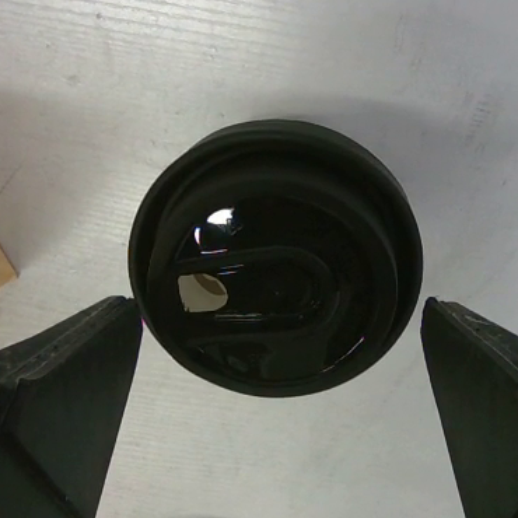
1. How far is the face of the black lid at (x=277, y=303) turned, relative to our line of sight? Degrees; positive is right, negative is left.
-3
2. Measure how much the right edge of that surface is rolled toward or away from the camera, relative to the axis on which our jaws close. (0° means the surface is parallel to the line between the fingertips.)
2 degrees toward
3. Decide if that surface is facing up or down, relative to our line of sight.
down
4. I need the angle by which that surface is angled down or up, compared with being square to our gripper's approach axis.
34 degrees up
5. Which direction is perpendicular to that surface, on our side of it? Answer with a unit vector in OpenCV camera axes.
x=-0.07, y=0.35, z=-0.93
